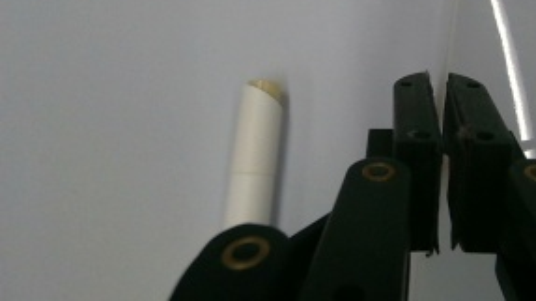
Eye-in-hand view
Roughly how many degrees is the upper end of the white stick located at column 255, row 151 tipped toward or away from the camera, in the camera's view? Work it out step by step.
Ends: upper column 264, row 80; lower column 246, row 227
Axis, lower to upper (right, down, forward): x=0.09, y=-0.99, z=-0.06
Result: toward the camera by 4°
